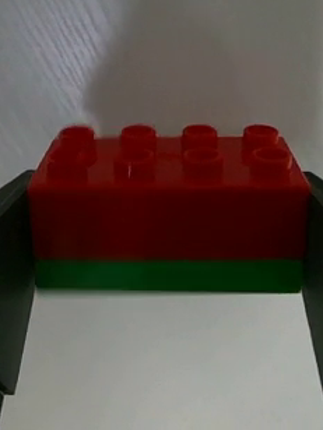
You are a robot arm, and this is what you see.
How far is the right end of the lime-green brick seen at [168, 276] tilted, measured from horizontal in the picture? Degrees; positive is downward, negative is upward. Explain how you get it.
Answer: Ends: right [302, 278]; left [34, 273]
Result: 1
